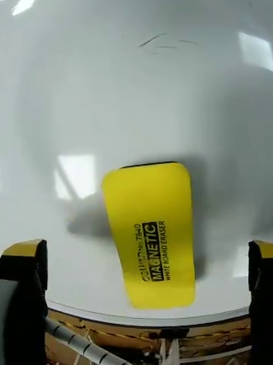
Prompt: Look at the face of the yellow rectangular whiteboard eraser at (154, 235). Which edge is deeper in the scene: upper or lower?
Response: the lower edge

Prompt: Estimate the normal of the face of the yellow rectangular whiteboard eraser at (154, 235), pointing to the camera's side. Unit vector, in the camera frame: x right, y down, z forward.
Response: [-0.15, 0.16, -0.98]

